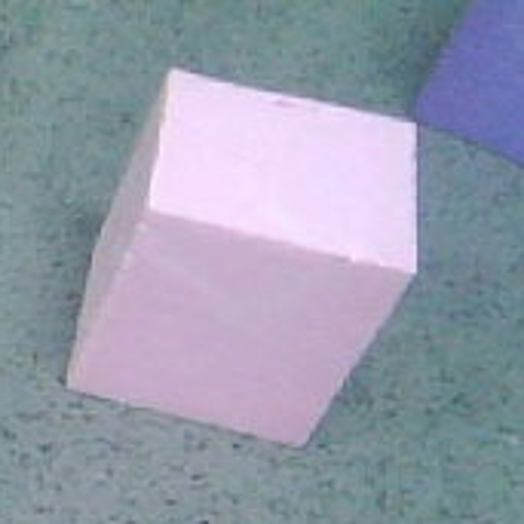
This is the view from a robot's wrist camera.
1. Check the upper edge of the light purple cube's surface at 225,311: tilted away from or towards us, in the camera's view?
towards us
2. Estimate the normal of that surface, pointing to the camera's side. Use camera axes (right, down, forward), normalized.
x=-0.04, y=0.59, z=-0.80
